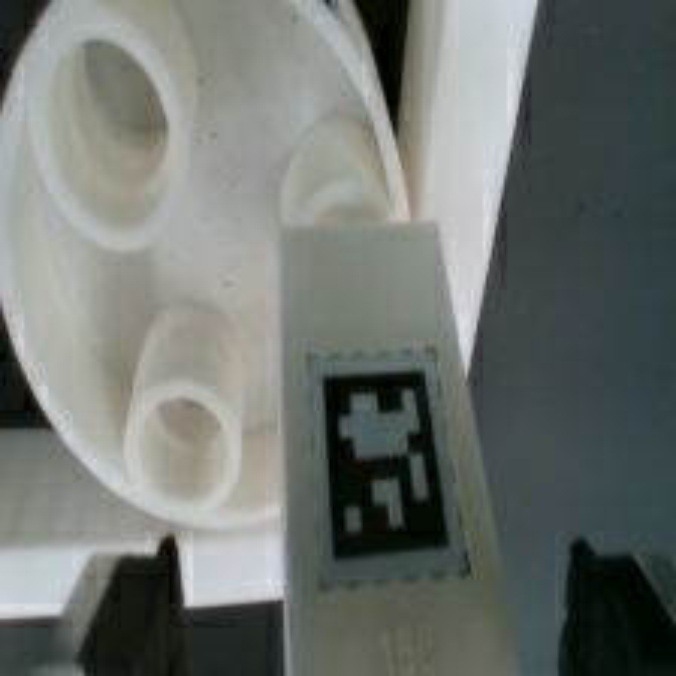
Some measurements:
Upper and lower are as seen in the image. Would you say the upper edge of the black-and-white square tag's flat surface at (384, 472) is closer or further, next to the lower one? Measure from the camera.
further
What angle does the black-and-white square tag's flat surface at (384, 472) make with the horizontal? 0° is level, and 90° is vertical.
73 deg
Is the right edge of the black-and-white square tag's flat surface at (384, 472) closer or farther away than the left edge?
farther away
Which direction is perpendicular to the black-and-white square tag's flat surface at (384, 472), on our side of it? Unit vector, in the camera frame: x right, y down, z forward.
(0.09, -0.56, -0.82)
